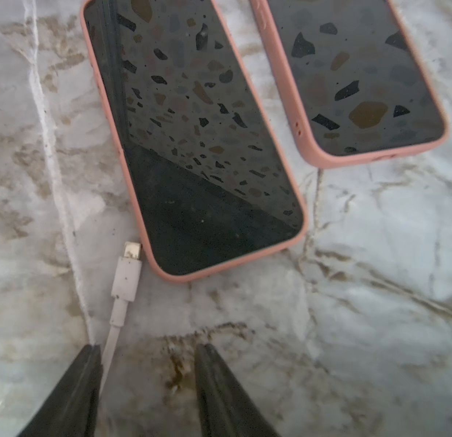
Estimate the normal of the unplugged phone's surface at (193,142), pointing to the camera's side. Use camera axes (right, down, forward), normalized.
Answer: (0.32, -0.24, -0.92)
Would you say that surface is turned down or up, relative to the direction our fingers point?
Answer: up
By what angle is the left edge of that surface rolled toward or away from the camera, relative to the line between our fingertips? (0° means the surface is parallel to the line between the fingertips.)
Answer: 2 degrees toward the camera
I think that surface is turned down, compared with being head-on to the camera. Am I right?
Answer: no
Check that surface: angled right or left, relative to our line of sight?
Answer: right
